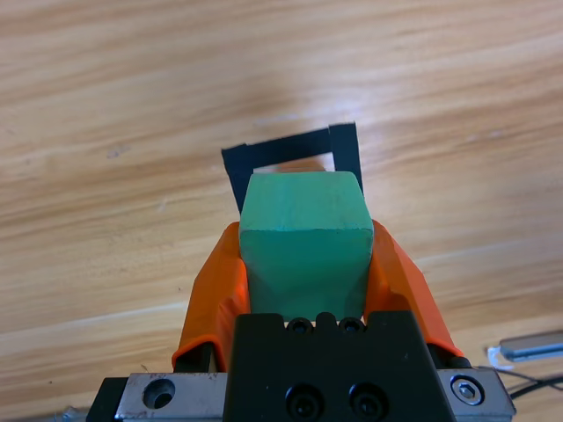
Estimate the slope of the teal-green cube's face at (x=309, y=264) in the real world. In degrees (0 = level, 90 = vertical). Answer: 7°
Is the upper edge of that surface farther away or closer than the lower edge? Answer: closer
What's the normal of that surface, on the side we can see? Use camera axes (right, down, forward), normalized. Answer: x=-0.03, y=0.50, z=-0.87
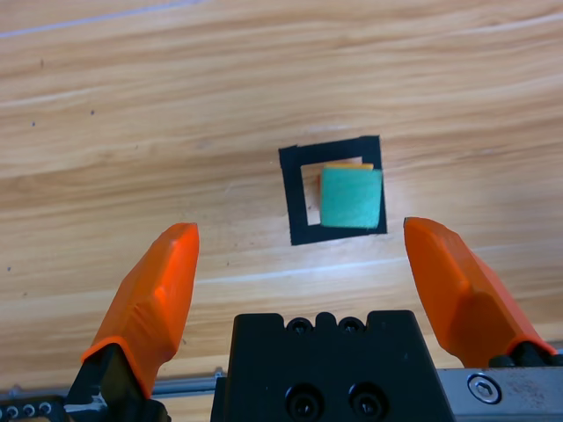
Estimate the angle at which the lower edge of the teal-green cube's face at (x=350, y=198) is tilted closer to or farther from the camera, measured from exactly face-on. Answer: 8° farther
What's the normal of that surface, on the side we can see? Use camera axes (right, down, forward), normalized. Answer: x=-0.14, y=0.17, z=-0.98
